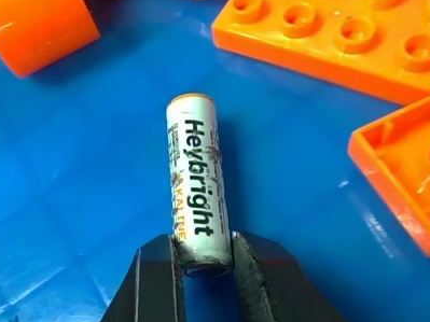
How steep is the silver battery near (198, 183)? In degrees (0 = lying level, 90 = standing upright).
1°.
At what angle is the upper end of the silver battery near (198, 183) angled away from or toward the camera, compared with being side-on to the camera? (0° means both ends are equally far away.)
30° away from the camera.
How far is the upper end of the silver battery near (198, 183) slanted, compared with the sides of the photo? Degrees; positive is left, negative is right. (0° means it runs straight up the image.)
6
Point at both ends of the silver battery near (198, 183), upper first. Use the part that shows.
(188, 93) and (206, 270)
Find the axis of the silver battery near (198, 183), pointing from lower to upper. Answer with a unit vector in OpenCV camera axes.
x=-0.11, y=-0.85, z=0.52
